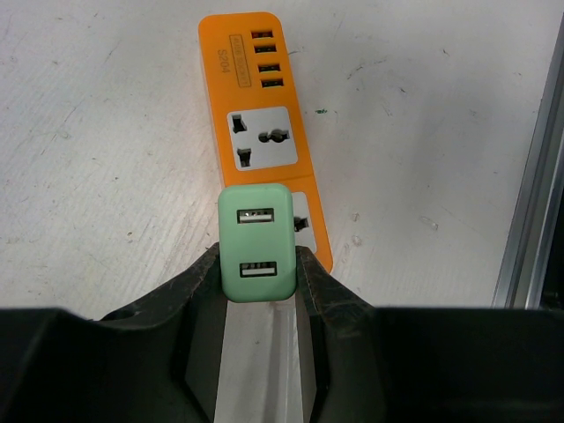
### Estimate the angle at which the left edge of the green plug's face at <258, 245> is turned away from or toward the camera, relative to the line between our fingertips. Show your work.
Normal (right, down, forward): [0.08, -0.11, -0.99]
Line between the fingertips: [1.00, 0.00, 0.01]
Result: toward the camera by 4°

